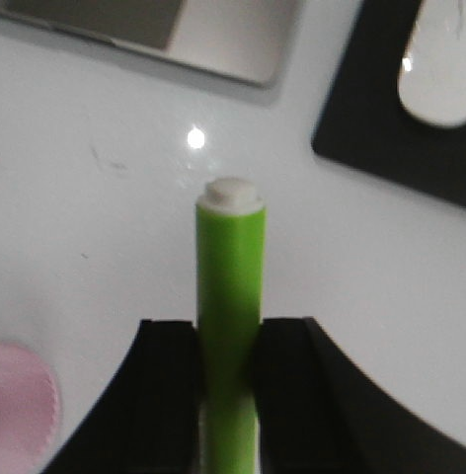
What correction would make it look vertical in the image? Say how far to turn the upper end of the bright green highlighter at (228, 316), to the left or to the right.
0 degrees.
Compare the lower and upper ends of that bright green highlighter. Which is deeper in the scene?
Lower.
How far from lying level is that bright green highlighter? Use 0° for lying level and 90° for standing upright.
41 degrees.
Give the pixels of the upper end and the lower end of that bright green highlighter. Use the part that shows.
(228, 178) and (228, 473)
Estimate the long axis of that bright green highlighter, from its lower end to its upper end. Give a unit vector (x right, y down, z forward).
[0.00, -0.91, -0.42]
